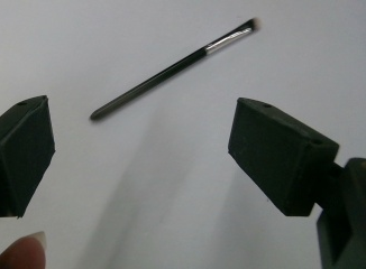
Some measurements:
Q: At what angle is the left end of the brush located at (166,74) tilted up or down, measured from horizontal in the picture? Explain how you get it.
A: Ends: left (90,118); right (256,21)
Result: down by 30 deg
